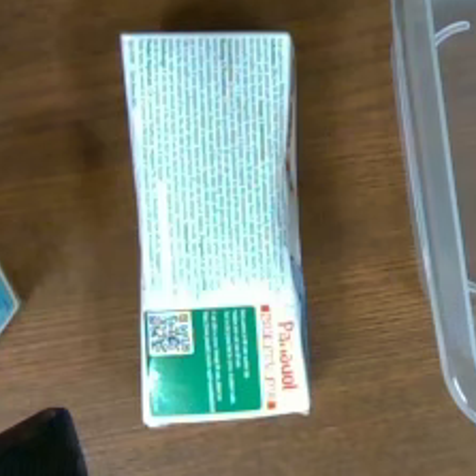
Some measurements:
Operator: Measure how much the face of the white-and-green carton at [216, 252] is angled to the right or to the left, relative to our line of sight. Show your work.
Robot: Normal (right, down, forward): (-0.09, 0.08, -0.99)
Result: left by 7°
